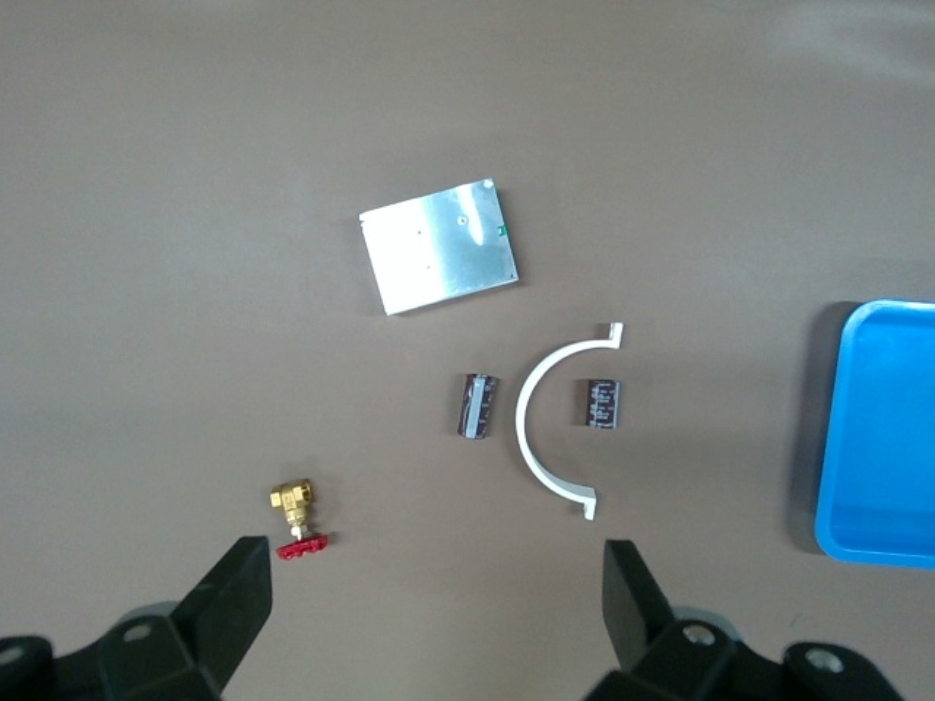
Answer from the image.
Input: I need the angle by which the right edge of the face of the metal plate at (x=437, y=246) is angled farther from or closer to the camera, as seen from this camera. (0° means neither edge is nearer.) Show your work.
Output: Normal (right, down, forward): (-0.02, 0.11, -0.99)
Result: 4 deg closer to the camera
